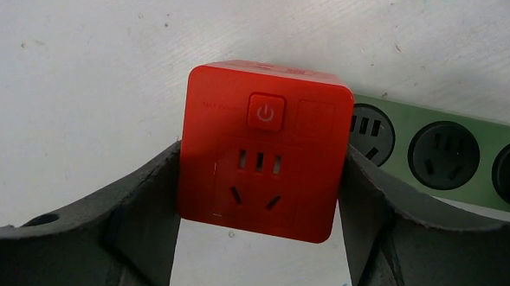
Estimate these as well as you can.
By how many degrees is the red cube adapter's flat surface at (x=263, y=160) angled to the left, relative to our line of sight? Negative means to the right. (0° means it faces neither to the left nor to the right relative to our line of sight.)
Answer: 8
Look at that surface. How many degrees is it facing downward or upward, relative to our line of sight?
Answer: Down by 18 degrees
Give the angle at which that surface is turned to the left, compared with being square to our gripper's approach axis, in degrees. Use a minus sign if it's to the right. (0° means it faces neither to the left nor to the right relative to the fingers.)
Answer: 7
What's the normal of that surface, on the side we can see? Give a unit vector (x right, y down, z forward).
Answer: [-0.15, 0.26, -0.95]
